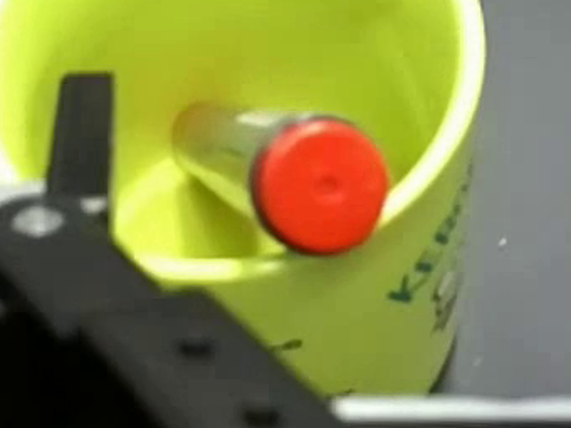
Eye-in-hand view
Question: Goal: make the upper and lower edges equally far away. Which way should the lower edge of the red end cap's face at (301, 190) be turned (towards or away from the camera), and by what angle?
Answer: Turn it 1 deg towards the camera.

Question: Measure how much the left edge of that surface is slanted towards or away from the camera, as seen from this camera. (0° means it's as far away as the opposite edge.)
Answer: 10 deg towards the camera.

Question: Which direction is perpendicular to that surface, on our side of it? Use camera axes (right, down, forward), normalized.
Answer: [0.16, 0.03, -0.99]

